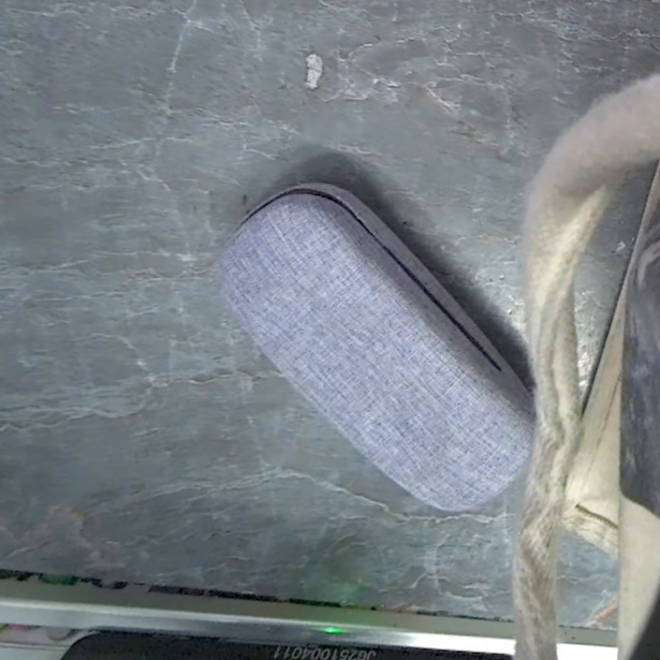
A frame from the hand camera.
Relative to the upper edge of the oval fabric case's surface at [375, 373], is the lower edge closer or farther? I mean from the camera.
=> Farther.
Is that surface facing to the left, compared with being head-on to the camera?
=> Yes.
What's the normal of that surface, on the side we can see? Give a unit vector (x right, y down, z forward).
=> [-0.42, 0.48, -0.77]
